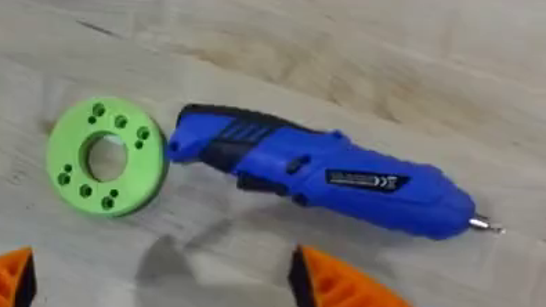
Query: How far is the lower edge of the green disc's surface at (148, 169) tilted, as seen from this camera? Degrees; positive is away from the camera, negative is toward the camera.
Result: -6
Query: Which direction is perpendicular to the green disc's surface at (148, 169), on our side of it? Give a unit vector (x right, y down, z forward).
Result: x=0.07, y=-0.13, z=-0.99
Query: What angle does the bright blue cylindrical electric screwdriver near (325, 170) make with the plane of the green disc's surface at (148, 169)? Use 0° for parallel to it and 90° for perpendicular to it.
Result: 3°
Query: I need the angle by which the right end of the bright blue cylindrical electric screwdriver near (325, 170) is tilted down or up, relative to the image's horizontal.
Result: down by 19°
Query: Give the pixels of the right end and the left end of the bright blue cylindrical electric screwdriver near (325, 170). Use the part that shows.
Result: (503, 230) and (175, 120)
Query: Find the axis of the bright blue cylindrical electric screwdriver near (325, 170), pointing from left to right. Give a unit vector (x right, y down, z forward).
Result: x=0.94, y=0.33, z=-0.03
